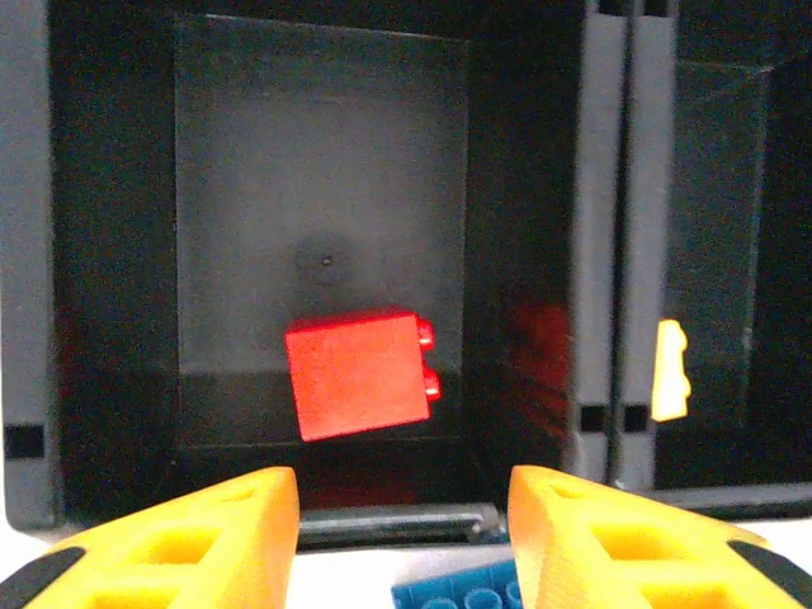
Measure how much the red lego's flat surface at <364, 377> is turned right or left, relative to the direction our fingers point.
right by 8 deg
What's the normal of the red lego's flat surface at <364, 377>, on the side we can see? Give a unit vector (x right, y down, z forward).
[0.15, 0.05, -0.99]
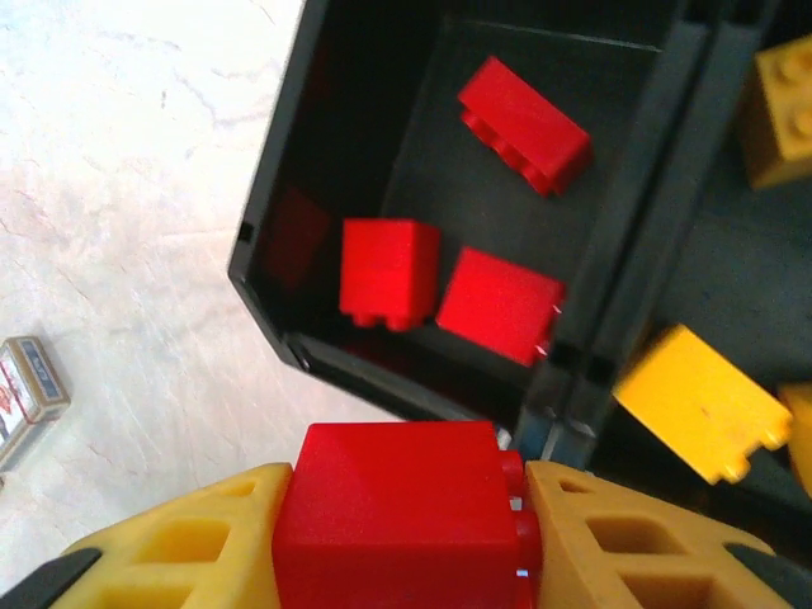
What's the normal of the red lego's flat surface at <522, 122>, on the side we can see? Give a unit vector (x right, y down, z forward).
[-0.40, -0.01, -0.92]
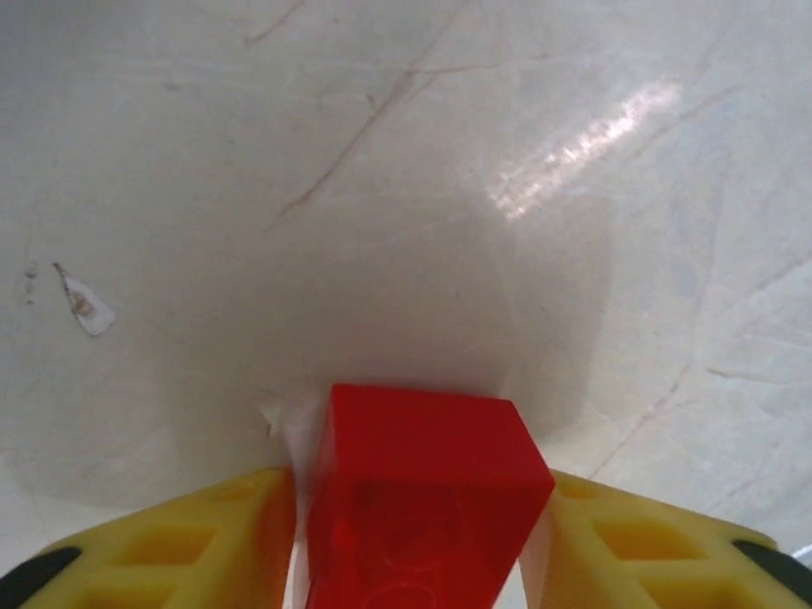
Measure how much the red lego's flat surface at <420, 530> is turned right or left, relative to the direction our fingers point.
right by 7 deg
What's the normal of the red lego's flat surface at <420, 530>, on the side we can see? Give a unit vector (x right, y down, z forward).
[0.14, 0.48, -0.86]
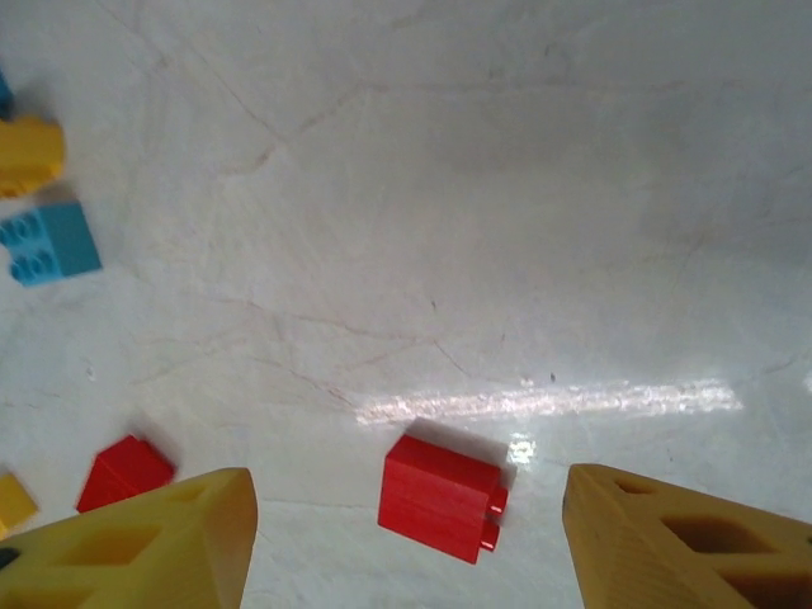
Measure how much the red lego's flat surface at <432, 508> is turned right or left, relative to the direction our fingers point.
left by 23 deg
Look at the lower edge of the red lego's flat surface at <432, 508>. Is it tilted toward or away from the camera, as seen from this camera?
away from the camera
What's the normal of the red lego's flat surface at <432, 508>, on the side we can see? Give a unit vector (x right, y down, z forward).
[-0.38, 0.26, -0.89]
